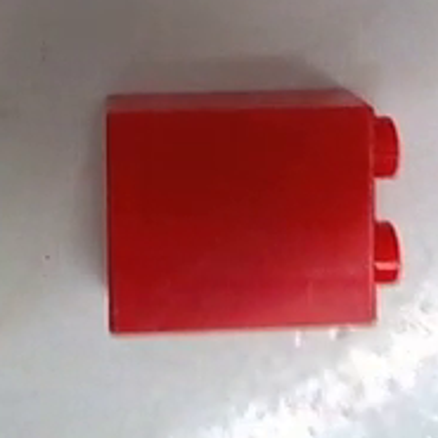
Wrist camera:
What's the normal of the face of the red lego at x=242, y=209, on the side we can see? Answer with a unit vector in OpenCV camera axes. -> [0.11, 0.28, -0.95]
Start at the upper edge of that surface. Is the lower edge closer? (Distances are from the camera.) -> Nope
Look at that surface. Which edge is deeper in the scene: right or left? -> Right
